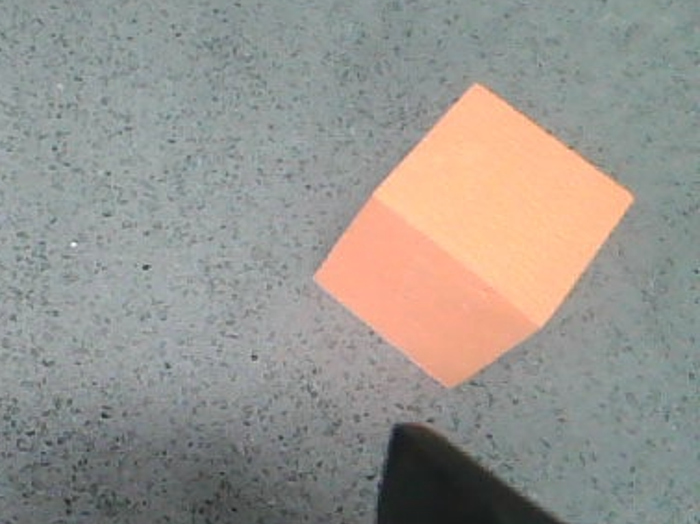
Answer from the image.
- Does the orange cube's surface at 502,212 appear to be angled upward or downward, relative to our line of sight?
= Up.
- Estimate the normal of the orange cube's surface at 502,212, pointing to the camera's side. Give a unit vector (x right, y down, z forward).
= x=0.33, y=-0.42, z=-0.85
